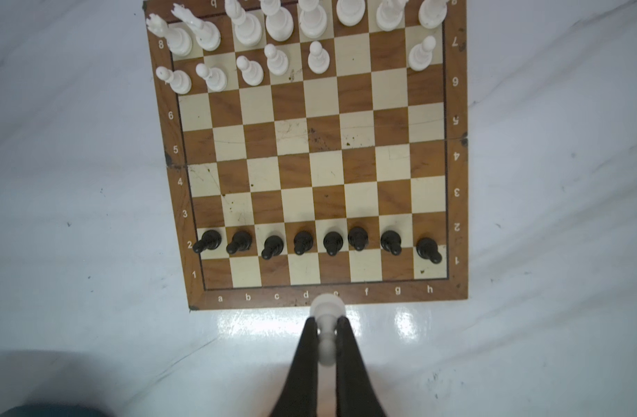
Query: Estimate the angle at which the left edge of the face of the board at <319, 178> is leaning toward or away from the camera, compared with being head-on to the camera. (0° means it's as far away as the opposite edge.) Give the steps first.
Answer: Normal (right, down, forward): [-0.11, 0.17, -0.98]
Result: 6 degrees away from the camera
